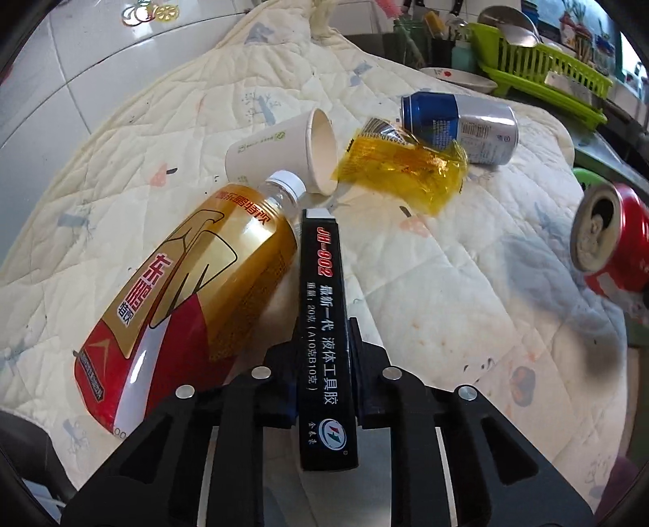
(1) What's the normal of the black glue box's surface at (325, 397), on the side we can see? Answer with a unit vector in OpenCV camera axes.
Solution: x=0.06, y=-0.62, z=-0.78
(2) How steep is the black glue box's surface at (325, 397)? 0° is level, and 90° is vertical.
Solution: 13 deg.
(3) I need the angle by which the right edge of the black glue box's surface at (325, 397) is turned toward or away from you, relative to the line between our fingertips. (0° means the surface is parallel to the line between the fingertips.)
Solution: 3 deg away from me.
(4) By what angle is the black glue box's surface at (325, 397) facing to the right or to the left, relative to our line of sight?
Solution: 4 deg to the right.
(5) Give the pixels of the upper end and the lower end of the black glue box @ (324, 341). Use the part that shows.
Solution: (320, 208) and (329, 471)
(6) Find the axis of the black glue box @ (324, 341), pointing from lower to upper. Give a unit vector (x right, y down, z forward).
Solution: x=-0.03, y=-0.80, z=0.60
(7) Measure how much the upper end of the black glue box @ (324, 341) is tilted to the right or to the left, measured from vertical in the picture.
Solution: 2 deg to the left.
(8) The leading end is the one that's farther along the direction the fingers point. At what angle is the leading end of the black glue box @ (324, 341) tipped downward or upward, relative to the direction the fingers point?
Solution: 38 deg upward.
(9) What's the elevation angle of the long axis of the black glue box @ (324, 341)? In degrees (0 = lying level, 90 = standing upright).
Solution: 1 deg.
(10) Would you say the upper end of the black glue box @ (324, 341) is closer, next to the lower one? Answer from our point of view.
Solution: No.
